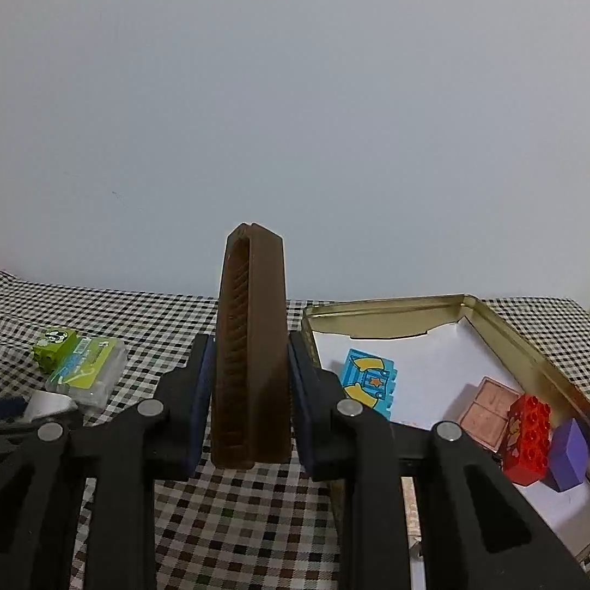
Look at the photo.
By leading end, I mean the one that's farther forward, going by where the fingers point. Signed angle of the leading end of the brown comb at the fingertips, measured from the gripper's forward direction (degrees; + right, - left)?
1

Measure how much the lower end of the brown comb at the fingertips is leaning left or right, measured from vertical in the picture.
1° left

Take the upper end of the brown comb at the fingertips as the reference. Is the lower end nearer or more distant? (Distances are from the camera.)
nearer

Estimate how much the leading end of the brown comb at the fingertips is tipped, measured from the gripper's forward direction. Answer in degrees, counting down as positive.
-35

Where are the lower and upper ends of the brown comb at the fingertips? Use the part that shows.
column 250, row 468 and column 253, row 223

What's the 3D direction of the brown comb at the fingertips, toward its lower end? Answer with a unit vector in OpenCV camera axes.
[0.07, 0.84, -0.55]

